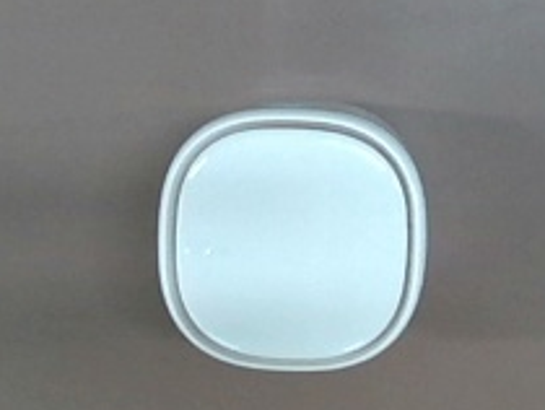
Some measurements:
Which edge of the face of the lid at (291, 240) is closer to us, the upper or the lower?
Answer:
the upper edge
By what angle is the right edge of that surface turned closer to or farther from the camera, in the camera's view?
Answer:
6° closer to the camera
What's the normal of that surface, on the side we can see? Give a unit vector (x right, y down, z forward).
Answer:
x=-0.12, y=0.16, z=-0.98
